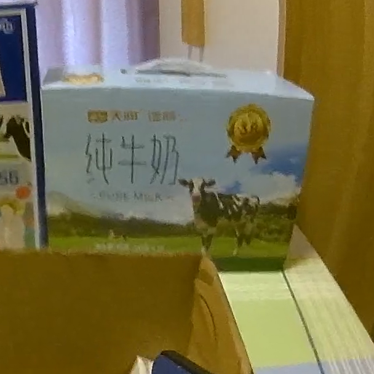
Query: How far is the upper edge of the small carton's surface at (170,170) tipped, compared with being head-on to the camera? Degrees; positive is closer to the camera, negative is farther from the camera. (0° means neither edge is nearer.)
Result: 21
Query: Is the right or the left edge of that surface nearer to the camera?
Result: left
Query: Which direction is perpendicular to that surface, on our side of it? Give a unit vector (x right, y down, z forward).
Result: (0.18, 0.39, -0.90)
